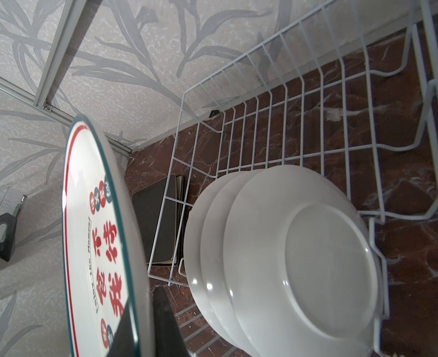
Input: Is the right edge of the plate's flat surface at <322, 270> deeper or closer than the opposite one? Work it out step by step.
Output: Normal (right, down, forward): x=0.53, y=-0.24, z=-0.81
Result: deeper
